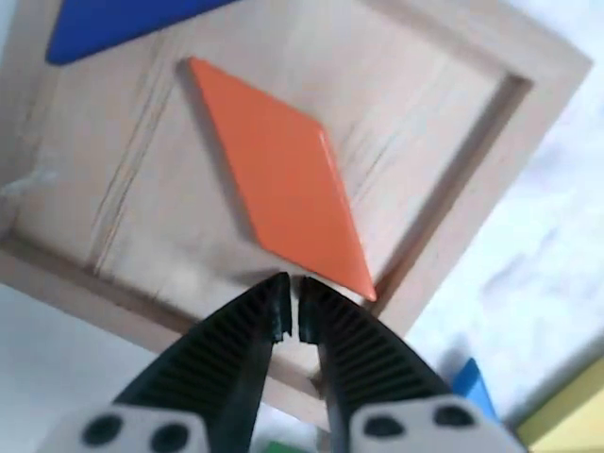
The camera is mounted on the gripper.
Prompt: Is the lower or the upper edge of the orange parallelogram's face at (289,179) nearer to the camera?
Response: Upper

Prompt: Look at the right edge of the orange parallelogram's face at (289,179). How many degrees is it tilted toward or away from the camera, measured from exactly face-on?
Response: Toward by 3°

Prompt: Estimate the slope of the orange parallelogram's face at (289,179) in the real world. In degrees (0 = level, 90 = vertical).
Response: 1°

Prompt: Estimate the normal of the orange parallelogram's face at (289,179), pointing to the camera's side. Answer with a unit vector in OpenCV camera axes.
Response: (-0.02, 0.33, -0.94)

